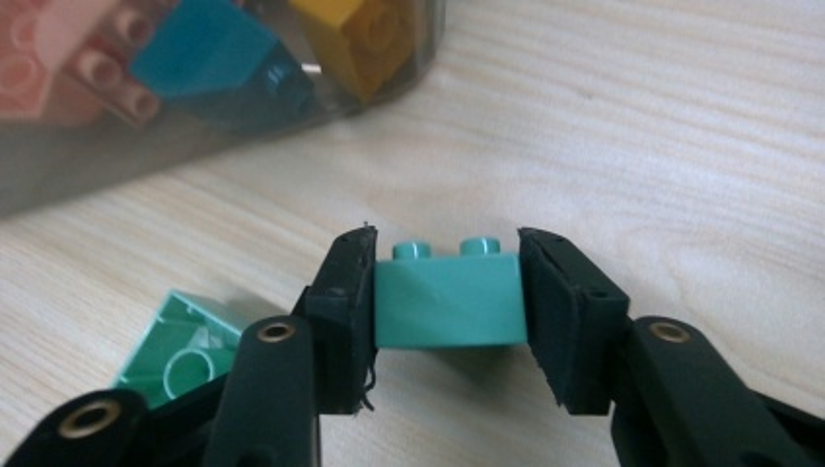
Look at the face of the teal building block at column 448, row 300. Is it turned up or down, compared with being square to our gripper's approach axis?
Up.
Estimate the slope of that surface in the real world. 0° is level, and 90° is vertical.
5 deg.
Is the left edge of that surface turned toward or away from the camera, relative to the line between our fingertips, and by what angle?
Away from the camera by 3 deg.
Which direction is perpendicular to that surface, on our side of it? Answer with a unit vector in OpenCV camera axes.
[-0.04, -0.29, -0.96]
